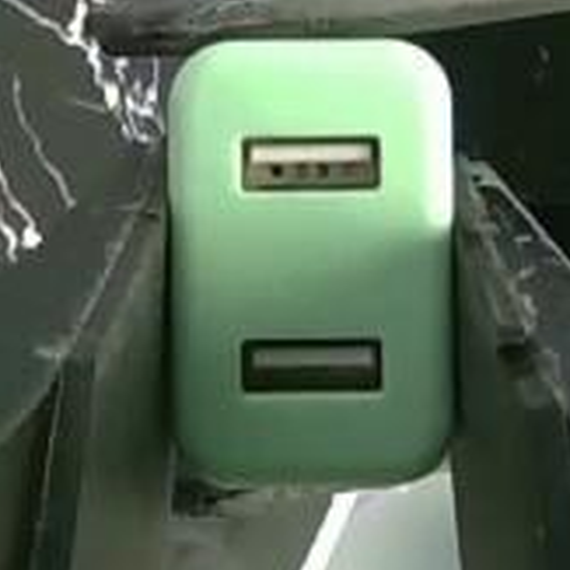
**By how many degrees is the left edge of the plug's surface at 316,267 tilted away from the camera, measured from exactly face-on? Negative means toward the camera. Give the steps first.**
Normal (right, down, forward): (-0.05, 0.15, -0.99)
Result: 2

